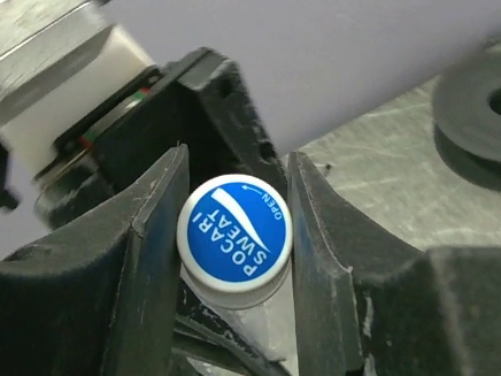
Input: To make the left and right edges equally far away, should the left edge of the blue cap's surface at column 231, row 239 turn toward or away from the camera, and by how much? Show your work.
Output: Normal (right, down, forward): [0.04, -0.20, -0.98]
Result: 0°.
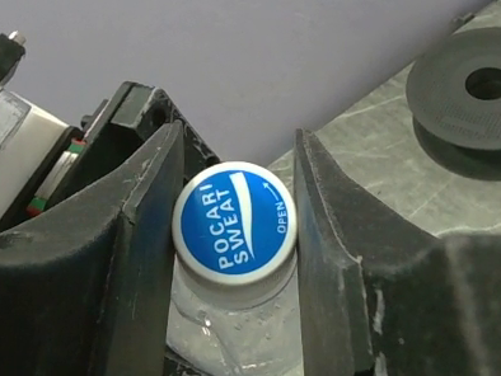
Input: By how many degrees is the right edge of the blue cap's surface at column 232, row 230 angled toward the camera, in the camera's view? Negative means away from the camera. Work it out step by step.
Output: Normal (right, down, forward): [-0.04, -0.31, -0.95]
Result: 4
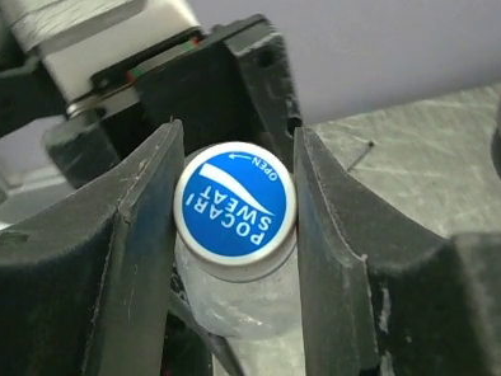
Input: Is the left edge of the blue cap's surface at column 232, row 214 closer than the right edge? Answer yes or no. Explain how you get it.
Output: Normal (right, down, forward): [-0.13, -0.17, -0.98]
Result: No.
